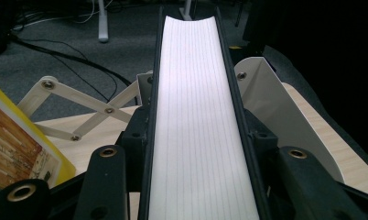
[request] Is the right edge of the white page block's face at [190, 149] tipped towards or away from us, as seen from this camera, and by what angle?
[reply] Away from us by 4°
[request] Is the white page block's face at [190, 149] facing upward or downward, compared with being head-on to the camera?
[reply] Upward
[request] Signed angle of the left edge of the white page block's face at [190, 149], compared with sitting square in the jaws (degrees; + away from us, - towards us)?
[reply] 1
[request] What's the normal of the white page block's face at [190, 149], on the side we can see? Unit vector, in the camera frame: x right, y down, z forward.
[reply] x=0.03, y=-0.56, z=-0.83
